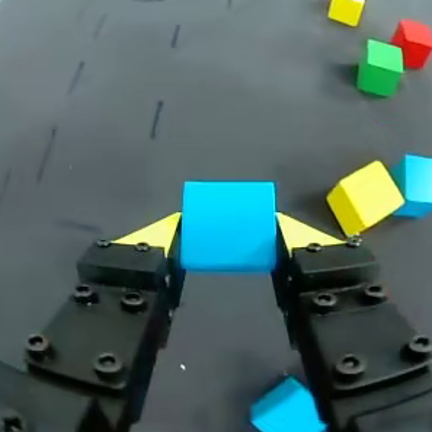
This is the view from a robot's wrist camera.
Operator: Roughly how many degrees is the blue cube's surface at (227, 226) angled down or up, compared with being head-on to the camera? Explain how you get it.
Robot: Normal (right, down, forward): [-0.02, -0.40, -0.92]
Result: 22 degrees up.
